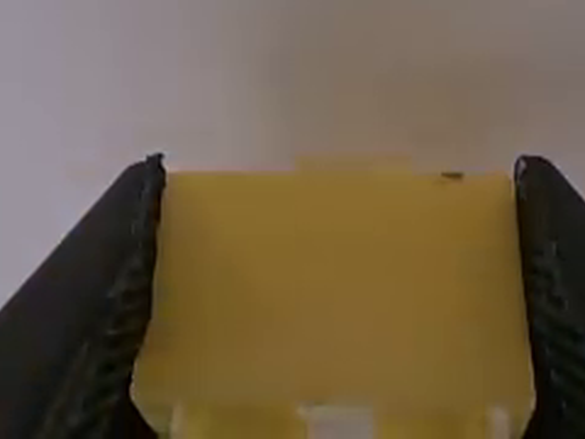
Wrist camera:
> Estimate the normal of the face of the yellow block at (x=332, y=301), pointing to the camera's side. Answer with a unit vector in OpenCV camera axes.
x=-0.10, y=-0.29, z=-0.95
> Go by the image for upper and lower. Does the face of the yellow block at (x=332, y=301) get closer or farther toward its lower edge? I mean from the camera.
Closer.
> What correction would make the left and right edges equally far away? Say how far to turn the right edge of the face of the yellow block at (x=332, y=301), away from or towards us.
Turn it away from us by 4°.
